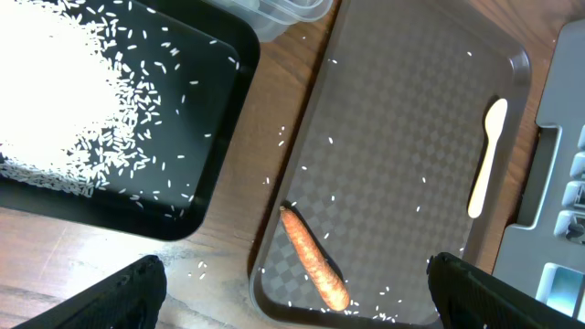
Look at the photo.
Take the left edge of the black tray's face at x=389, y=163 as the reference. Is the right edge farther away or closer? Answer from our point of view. Farther away
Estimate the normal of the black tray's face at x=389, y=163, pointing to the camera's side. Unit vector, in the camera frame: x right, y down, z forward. x=0.34, y=0.07, z=-0.94
